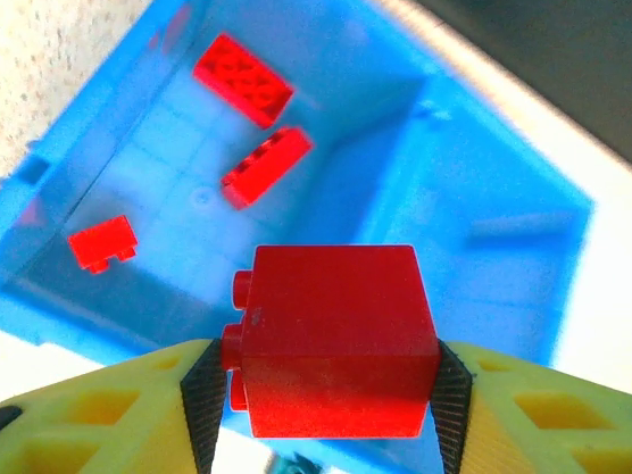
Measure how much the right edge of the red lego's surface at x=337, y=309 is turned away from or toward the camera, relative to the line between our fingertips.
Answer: 1° away from the camera
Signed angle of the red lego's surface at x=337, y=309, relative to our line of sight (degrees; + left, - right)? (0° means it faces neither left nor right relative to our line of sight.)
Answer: -3
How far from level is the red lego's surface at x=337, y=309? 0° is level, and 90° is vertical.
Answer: 49°
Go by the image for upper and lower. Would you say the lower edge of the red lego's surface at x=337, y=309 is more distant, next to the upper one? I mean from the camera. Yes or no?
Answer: no
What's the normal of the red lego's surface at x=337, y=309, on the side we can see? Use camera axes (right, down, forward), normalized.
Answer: [0.00, -0.74, -0.67]
